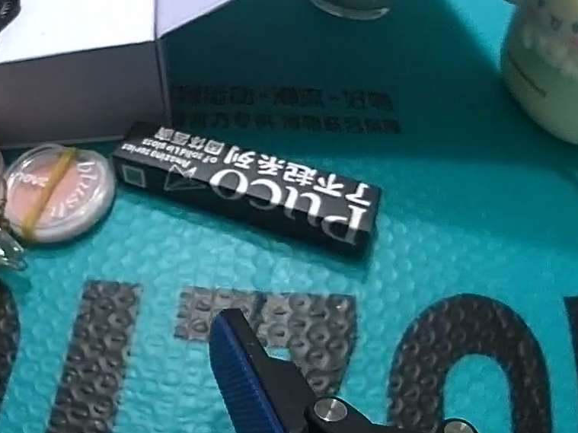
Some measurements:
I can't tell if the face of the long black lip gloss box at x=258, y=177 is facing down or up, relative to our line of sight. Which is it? up
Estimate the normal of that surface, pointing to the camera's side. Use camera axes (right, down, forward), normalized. (0.10, -0.59, -0.80)
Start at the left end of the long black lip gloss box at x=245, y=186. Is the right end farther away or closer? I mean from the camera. closer
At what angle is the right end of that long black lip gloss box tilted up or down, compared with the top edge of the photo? down by 18°
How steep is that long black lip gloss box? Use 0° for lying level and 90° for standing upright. 1°
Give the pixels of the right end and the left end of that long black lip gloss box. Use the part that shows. x=373, y=230 and x=114, y=145
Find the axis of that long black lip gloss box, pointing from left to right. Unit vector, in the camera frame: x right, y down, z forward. (0.94, 0.32, -0.10)
